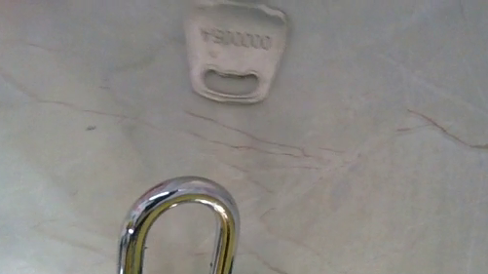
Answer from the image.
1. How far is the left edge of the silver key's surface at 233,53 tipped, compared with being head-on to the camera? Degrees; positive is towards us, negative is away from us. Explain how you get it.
Normal (right, down, forward): (-0.01, -0.05, -1.00)
Result: -2
